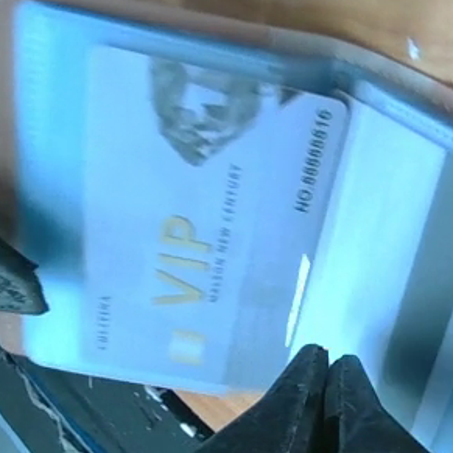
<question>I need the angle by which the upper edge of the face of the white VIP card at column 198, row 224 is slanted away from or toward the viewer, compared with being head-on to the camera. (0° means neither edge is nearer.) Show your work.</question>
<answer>Normal (right, down, forward): [-0.11, 0.48, -0.87]
Result: toward by 29°</answer>
